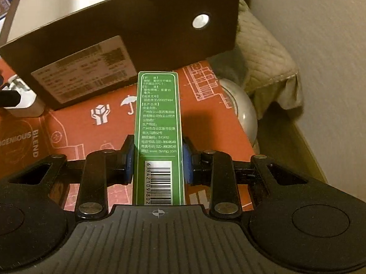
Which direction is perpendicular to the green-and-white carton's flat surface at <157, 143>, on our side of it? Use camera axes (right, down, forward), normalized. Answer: [0.11, -0.42, -0.90]
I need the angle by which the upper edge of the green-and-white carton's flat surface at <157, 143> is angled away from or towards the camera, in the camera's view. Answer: away from the camera by 23 degrees
